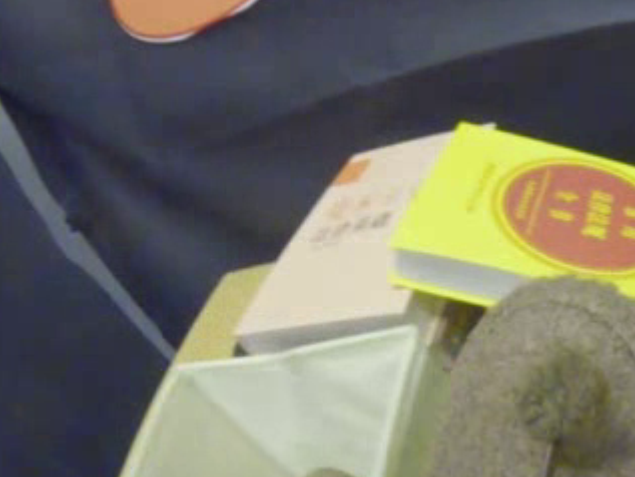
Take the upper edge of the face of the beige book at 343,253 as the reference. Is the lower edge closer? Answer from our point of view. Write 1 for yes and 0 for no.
1

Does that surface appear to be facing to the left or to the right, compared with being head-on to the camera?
To the left.

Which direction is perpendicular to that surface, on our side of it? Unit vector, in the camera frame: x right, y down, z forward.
(-0.47, -0.76, -0.45)

